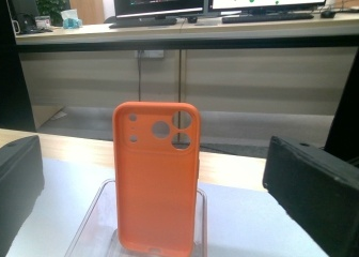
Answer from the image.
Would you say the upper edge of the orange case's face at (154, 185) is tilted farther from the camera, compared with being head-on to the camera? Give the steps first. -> Normal (right, down, forward): (-0.05, 0.26, -0.96)
Result: no
